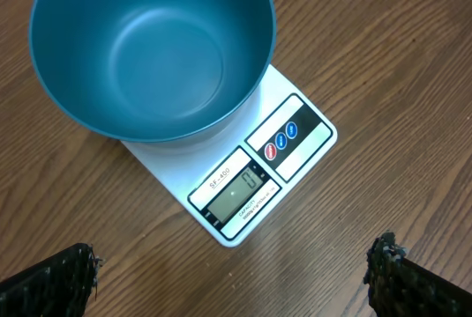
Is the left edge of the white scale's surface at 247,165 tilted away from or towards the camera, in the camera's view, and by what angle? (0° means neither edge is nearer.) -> 8 degrees towards
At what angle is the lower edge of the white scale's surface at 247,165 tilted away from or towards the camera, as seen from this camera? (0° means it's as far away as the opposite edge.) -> 5 degrees towards
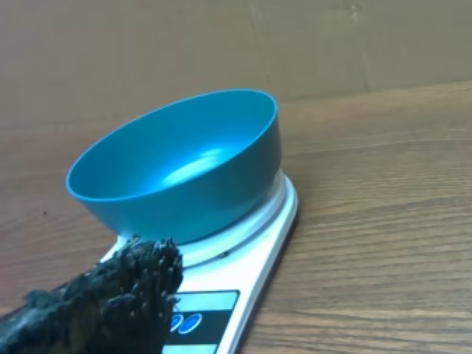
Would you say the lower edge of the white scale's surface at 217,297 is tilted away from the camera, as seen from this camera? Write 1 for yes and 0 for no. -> 0
